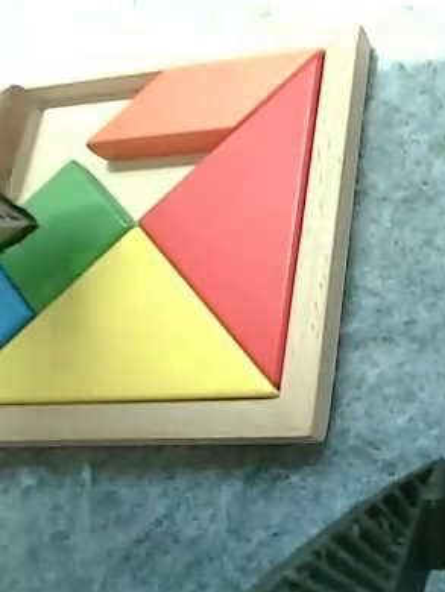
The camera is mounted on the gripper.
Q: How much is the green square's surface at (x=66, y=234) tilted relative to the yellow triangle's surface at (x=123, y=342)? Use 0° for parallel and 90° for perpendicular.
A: 0 deg
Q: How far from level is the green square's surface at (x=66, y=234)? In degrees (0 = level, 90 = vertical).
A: 0 deg
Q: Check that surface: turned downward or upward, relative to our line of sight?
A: Upward
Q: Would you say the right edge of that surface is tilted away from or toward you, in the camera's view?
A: Toward me
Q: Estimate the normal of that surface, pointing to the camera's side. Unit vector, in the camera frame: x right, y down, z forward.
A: x=-0.53, y=-0.37, z=-0.76
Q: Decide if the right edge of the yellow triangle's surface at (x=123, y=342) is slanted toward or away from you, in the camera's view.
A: Toward me
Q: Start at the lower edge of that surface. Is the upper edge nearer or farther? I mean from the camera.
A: Farther
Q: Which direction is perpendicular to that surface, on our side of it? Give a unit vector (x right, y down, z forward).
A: x=-0.53, y=-0.36, z=-0.77
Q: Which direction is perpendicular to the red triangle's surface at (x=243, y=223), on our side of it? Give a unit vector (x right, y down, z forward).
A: x=-0.53, y=-0.37, z=-0.77
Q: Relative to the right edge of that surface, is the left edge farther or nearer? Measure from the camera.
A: Farther
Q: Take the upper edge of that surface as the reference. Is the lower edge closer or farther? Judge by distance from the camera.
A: Closer
